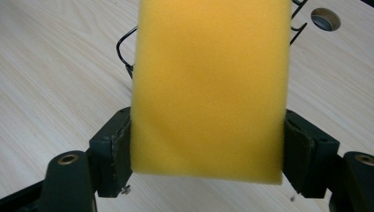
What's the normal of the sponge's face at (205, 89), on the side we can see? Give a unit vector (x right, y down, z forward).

[-0.05, 0.01, -1.00]

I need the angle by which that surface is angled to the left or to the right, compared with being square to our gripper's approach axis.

to the left by 3°

